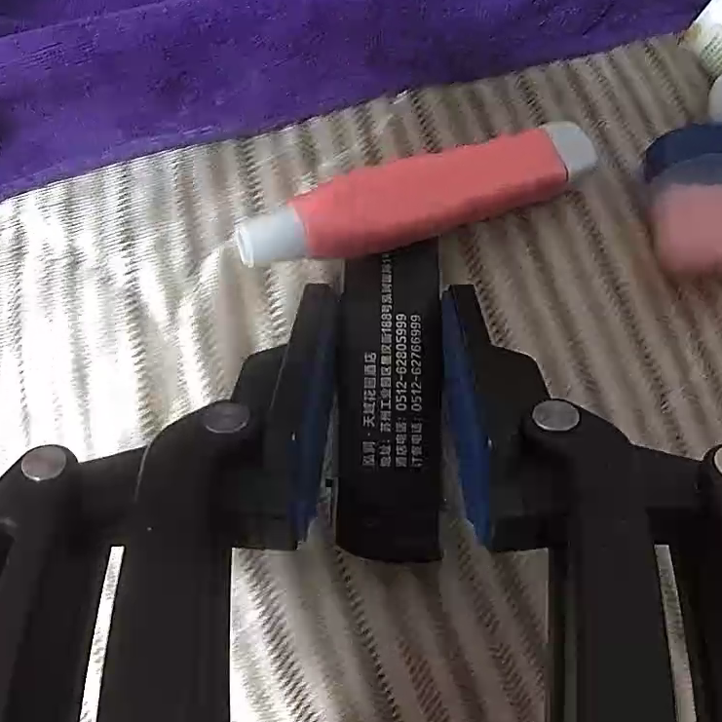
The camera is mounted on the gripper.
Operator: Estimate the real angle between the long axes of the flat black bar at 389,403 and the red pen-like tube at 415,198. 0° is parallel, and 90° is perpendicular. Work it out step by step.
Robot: Ends: upper 394,240; lower 384,564
Axis, lower to upper (right, down, forward): x=0.04, y=-0.99, z=0.17
Other ends: right 593,143; left 235,250
Other axis, left to right: x=0.91, y=-0.34, z=0.25
Result: 65 deg.
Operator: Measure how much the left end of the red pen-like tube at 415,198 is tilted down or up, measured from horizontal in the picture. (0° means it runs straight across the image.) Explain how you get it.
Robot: Ends: left 235,250; right 593,143
Result: Down by 17 deg.
